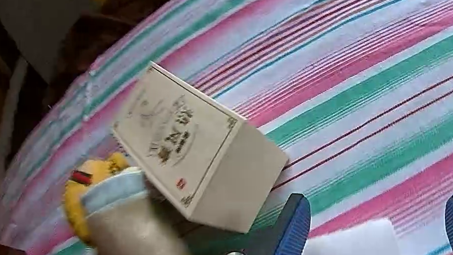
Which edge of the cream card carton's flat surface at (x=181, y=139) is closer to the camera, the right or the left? right
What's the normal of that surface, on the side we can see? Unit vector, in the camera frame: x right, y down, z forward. [-0.53, -0.37, -0.76]
